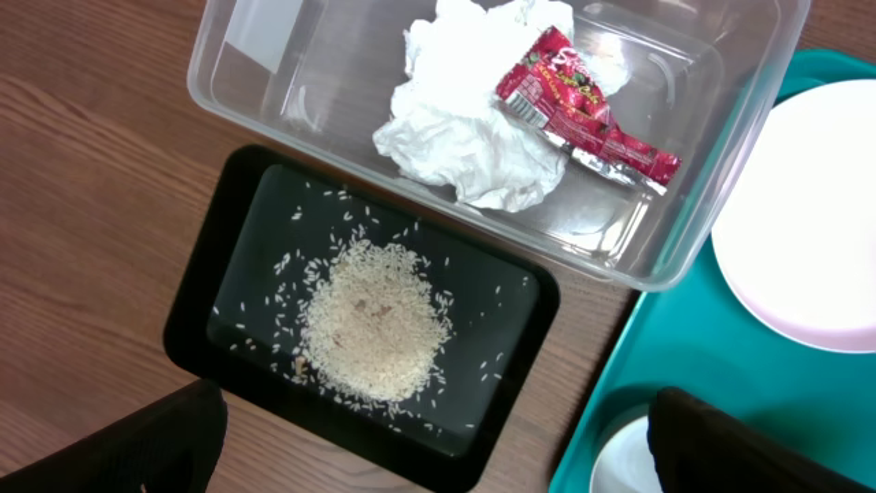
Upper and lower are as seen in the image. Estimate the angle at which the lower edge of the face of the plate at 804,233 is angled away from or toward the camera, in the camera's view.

2° away

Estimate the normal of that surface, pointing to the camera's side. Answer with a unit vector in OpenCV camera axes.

[-0.11, 0.05, -0.99]

